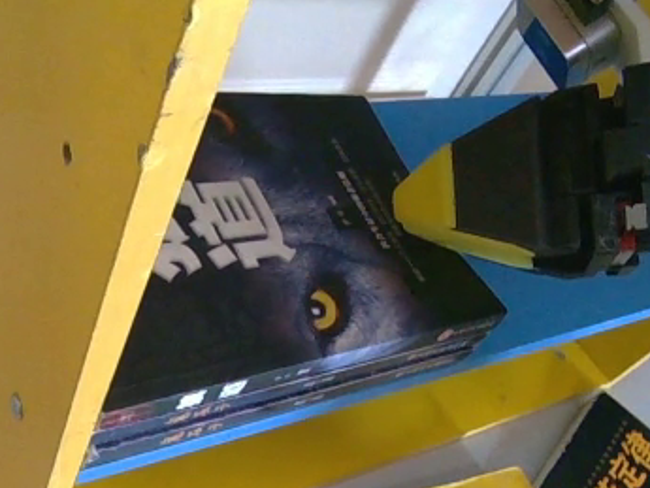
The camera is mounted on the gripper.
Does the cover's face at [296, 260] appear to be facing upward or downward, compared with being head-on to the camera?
Upward.
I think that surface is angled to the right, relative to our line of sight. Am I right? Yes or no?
Yes.
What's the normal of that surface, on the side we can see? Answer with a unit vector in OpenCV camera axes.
(0.44, -0.60, -0.67)
